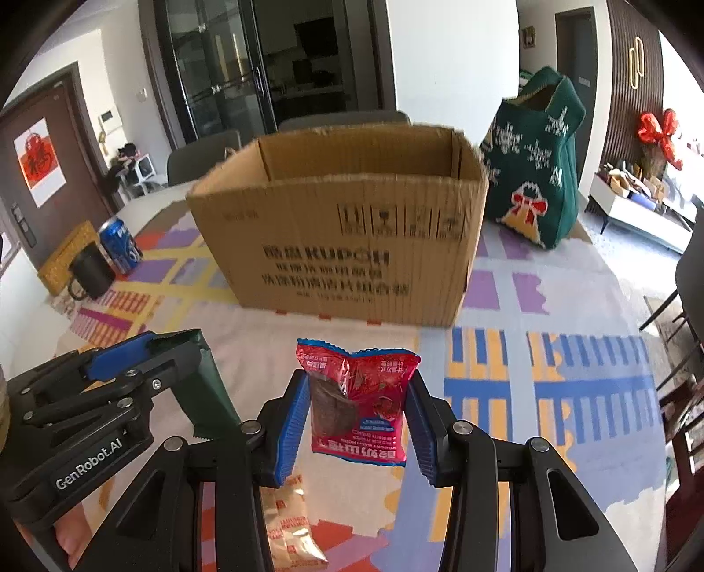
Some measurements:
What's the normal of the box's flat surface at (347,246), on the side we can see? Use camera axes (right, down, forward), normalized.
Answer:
(-0.21, 0.74, -0.64)
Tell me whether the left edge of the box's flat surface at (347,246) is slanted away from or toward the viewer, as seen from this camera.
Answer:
away
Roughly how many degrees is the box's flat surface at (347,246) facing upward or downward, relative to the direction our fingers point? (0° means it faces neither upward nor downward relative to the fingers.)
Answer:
down by 38 deg
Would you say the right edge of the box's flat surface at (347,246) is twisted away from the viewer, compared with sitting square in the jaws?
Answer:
no
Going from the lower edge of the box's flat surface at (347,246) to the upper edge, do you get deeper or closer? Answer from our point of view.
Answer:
closer
